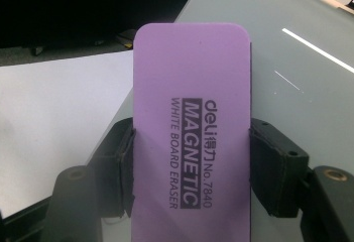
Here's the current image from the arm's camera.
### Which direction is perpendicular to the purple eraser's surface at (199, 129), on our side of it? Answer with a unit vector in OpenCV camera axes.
x=0.00, y=-0.06, z=-1.00

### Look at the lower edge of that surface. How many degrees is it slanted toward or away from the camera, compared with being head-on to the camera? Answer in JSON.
{"direction": "toward", "degrees": 1}

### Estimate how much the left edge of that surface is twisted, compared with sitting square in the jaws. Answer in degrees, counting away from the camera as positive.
2

